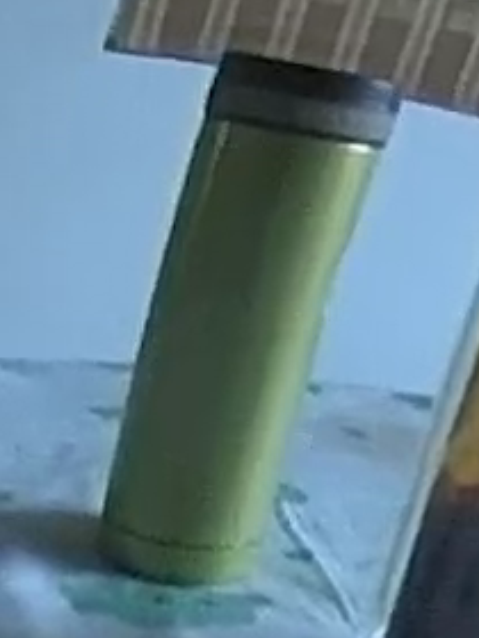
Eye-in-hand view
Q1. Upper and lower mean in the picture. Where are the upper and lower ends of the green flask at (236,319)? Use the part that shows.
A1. (310,64) and (177,582)

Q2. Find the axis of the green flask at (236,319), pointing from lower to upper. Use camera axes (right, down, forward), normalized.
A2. [0.20, -0.96, -0.19]

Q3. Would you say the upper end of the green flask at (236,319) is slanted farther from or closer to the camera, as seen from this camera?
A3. closer

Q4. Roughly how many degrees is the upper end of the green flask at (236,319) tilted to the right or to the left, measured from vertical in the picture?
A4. 14° right

